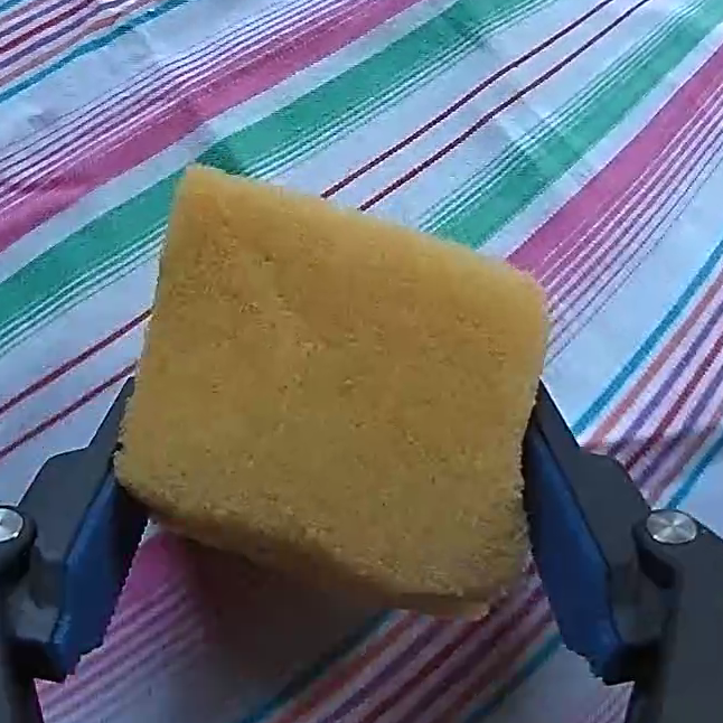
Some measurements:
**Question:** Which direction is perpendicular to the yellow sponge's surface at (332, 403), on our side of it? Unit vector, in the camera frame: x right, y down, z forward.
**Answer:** x=0.12, y=-0.12, z=-0.99

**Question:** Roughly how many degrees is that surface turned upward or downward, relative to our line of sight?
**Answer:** Up by 3°

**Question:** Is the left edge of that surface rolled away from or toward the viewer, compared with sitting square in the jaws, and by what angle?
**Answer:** Toward by 4°

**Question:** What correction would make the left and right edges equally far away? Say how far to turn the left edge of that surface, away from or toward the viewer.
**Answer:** Turn it away from the viewer by 5°

